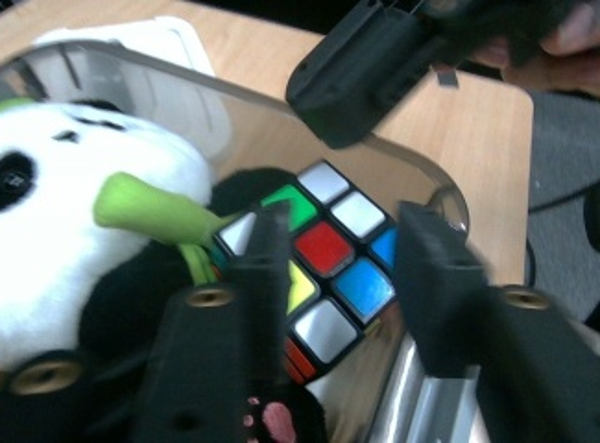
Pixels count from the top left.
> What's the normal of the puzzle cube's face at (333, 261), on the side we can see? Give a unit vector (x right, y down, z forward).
x=0.04, y=-0.54, z=-0.84
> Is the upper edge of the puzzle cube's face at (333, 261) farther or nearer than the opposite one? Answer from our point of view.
farther
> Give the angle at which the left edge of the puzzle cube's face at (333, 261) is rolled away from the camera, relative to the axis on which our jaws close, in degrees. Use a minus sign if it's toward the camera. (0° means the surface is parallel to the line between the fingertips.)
-3
